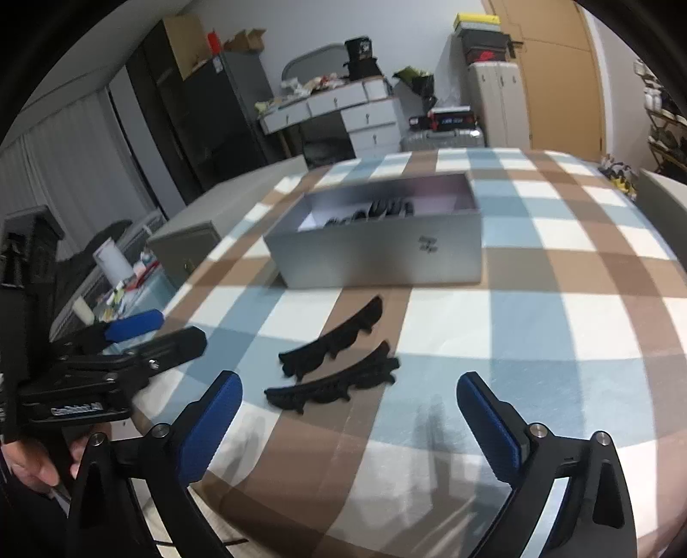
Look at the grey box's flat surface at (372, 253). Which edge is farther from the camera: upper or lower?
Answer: The lower edge
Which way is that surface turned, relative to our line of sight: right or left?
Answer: Left
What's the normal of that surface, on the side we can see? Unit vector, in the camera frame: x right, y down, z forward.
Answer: x=-0.28, y=0.64, z=-0.72
